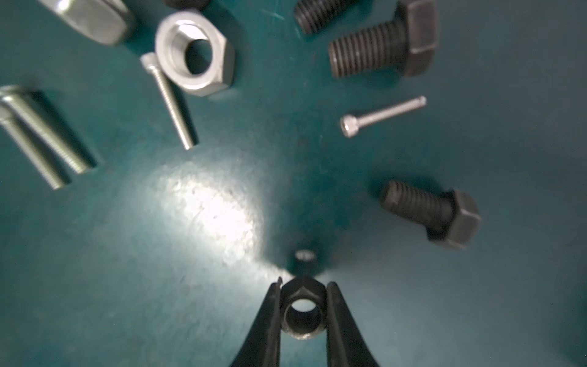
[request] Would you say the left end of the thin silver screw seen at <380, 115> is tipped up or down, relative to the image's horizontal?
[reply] down
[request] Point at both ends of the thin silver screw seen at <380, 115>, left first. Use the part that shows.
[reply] <341, 129> and <426, 99>
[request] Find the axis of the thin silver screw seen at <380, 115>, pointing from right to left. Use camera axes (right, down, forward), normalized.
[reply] (-0.95, 0.32, 0.01)
